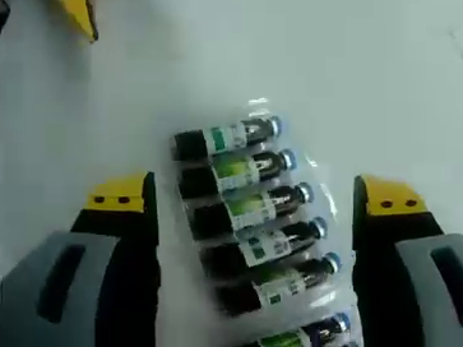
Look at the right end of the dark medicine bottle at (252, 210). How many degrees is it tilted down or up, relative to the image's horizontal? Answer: up by 16 deg
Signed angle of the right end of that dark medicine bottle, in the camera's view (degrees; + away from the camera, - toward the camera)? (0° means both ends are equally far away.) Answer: 12
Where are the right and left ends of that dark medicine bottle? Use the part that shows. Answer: (312, 190) and (191, 225)
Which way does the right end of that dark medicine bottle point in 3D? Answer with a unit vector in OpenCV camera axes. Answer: [0.95, -0.25, 0.17]
